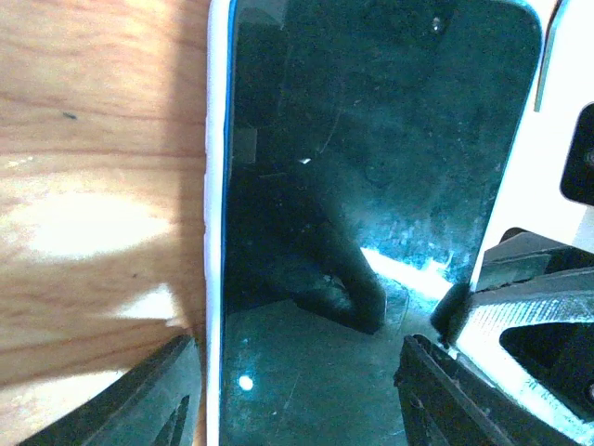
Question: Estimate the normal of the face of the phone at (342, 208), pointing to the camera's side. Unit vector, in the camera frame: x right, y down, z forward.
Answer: (0.27, 0.31, -0.91)

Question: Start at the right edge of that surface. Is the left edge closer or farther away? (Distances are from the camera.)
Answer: closer

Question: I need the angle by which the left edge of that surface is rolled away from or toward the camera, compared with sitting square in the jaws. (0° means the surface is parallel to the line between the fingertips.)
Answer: toward by 16 deg

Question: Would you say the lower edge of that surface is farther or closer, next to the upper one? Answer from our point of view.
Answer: farther

